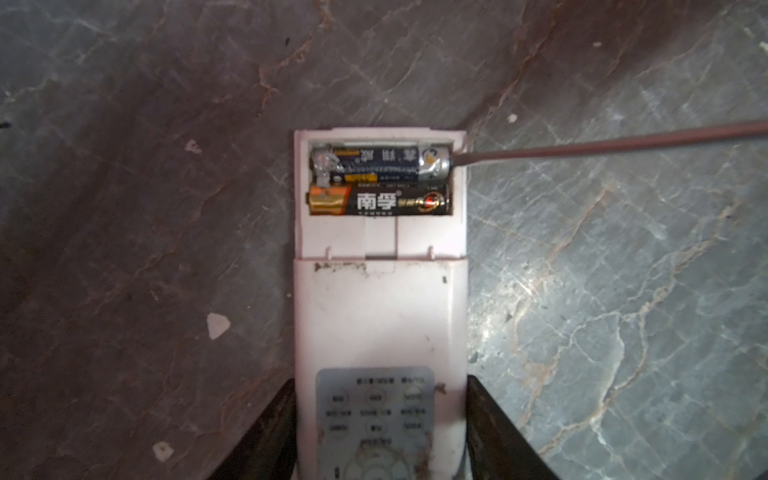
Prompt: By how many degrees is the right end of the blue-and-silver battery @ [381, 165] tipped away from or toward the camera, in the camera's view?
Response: 1° away.

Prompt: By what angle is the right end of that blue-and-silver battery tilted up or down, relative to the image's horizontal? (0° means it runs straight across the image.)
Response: 0°.

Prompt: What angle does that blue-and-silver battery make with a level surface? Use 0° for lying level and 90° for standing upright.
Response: 1°.

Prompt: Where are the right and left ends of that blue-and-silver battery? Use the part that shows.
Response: [450, 165] and [311, 165]

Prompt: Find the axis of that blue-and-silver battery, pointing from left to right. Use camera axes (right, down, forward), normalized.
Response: [1.00, -0.01, 0.03]

